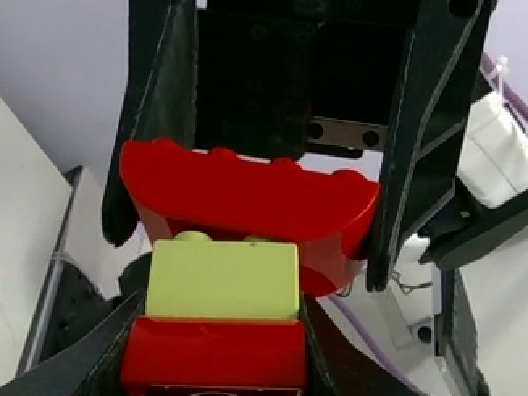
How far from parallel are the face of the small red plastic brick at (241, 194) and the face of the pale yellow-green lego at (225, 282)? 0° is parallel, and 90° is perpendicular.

6 deg

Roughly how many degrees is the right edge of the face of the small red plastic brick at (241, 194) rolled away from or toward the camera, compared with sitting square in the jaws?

5 deg toward

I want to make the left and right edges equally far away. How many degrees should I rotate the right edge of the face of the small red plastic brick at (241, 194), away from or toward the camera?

turn it 6 deg away from the camera

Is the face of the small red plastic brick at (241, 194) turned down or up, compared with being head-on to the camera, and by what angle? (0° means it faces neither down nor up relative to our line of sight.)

32 deg up

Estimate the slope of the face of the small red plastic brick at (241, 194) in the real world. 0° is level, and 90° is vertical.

73 deg

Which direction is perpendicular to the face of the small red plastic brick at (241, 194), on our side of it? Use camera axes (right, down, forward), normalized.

[-0.06, -0.53, -0.85]

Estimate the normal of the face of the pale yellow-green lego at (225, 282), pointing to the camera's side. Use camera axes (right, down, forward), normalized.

[0.04, -0.53, -0.85]

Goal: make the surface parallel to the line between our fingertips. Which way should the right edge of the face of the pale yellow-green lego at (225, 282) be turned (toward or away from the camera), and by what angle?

turn it 1 deg toward the camera

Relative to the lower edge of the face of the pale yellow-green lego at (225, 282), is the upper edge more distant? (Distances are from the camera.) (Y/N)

Y

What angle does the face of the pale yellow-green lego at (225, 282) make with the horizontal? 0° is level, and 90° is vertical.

67 deg

